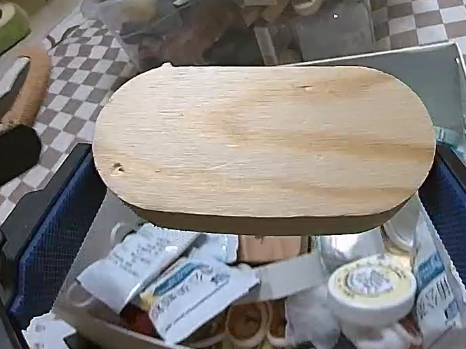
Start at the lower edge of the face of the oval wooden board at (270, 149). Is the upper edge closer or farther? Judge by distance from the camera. Farther
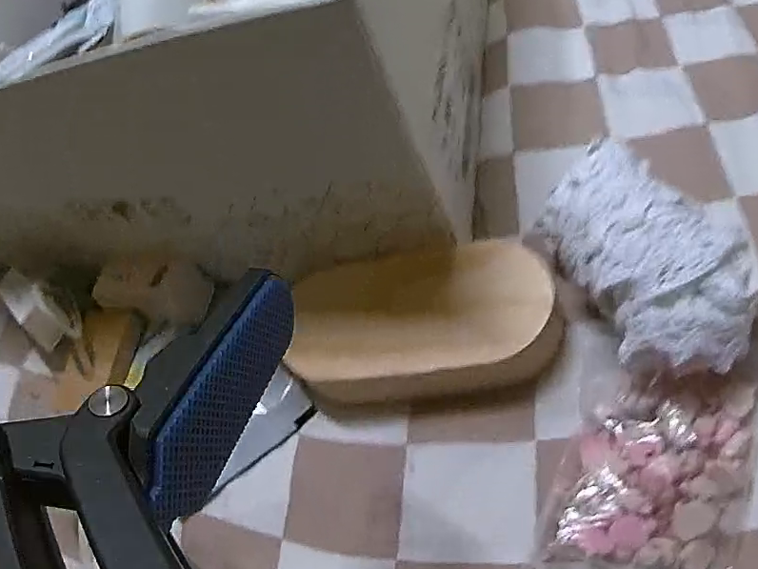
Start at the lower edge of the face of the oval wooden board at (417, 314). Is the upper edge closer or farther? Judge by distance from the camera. Farther
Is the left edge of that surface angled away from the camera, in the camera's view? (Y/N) Y
